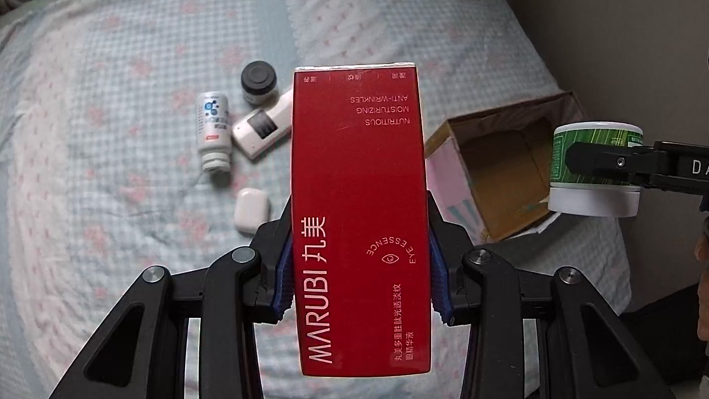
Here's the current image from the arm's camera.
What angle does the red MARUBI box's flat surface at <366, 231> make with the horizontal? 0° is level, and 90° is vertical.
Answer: 17°
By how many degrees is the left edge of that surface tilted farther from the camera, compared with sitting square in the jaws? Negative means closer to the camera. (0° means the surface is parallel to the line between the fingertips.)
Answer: -1
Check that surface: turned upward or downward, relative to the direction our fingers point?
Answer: up
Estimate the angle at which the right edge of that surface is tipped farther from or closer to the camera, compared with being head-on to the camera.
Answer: farther by 2°
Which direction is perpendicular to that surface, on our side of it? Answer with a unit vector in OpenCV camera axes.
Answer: (0.00, -0.01, -1.00)
